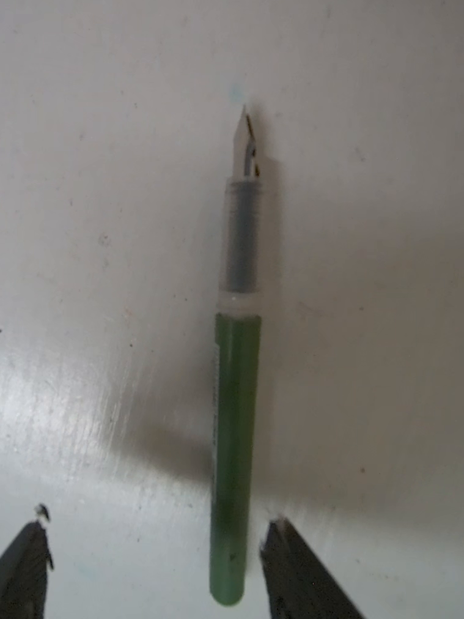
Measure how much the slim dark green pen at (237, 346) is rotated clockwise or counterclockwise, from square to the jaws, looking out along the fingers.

CW by 2 deg

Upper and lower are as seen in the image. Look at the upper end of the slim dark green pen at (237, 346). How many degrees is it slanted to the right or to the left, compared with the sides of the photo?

Right by 3 deg

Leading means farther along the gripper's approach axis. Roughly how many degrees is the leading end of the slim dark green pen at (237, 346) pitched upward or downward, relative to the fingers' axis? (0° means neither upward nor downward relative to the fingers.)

Up by 70 deg

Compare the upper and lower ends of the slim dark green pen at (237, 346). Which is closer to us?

Upper

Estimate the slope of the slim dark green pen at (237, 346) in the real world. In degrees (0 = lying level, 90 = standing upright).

4 deg

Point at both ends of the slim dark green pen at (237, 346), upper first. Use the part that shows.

(248, 105) and (226, 606)

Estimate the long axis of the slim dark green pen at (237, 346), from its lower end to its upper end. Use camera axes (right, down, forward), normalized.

[0.04, -0.99, -0.10]

